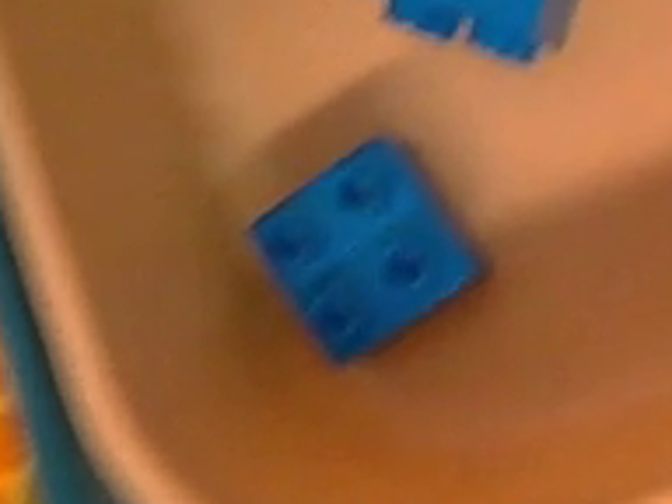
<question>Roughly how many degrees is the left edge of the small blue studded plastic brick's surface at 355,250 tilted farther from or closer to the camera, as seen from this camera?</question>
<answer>16° farther</answer>
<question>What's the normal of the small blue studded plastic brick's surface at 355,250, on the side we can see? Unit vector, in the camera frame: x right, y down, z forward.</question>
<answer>x=-0.29, y=0.01, z=-0.96</answer>
